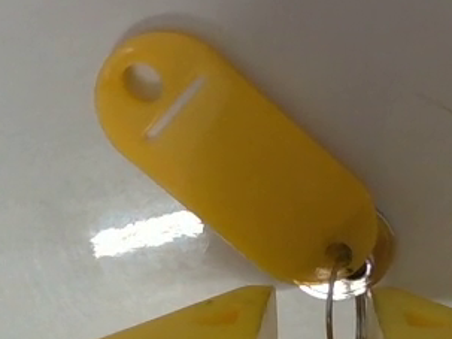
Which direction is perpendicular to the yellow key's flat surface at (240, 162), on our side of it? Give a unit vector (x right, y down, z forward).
[-0.21, 0.40, -0.89]

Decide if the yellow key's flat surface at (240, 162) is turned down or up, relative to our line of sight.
down

